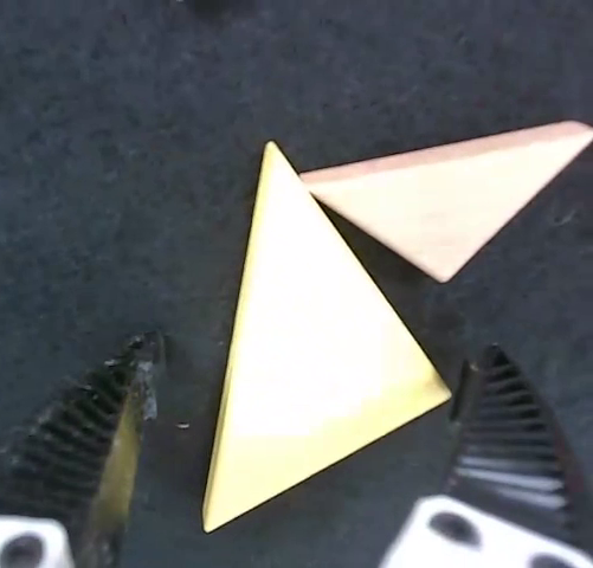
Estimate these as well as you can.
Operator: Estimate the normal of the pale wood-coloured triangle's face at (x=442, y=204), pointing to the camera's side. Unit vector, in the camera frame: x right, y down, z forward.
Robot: (0.23, 0.43, -0.87)
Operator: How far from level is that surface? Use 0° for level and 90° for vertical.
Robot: 3°.
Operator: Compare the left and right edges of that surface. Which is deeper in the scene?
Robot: Right.
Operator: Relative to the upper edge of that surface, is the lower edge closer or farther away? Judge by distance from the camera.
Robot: Farther away.
